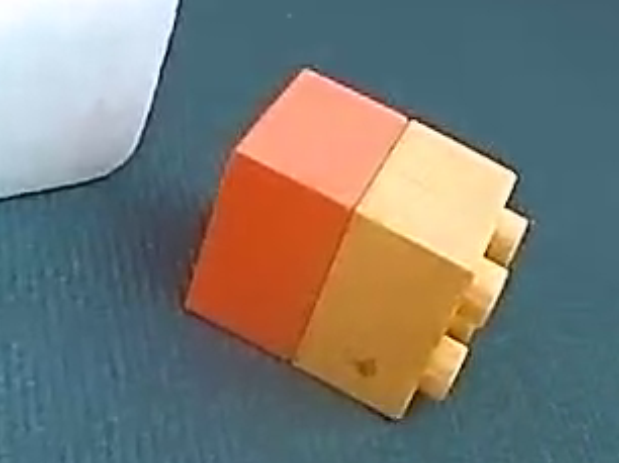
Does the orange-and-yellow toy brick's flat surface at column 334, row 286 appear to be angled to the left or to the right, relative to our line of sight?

To the left.

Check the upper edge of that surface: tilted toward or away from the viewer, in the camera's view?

Toward the viewer.

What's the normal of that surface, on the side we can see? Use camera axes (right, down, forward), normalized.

x=-0.32, y=0.47, z=-0.82

